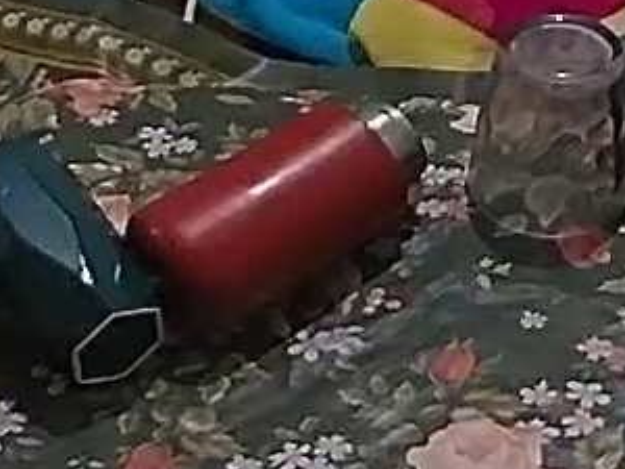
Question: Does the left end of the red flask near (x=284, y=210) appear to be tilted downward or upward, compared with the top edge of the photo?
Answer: Down.

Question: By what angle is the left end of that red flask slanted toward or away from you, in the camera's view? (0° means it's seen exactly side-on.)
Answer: Toward by 22 degrees.

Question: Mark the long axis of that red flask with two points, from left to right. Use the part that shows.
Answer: (x=154, y=291) and (x=412, y=123)

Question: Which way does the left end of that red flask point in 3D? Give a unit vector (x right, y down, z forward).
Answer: [-0.74, 0.55, -0.38]

